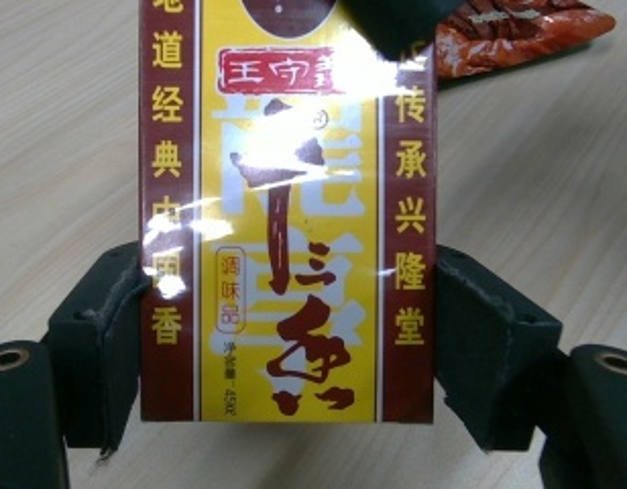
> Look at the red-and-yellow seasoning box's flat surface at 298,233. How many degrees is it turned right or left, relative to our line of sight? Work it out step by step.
Normal (right, down, forward): [0.11, -0.06, -0.99]
Result: right by 4°
